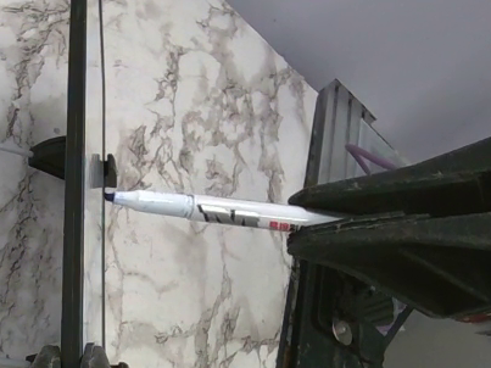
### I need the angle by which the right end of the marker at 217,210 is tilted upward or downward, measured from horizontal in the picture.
7° down

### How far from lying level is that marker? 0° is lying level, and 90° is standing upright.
24°

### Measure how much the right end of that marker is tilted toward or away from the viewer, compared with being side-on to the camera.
18° away

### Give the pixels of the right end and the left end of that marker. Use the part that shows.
339,224 and 105,197

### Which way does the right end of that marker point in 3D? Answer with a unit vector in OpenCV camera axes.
[0.93, 0.14, 0.34]

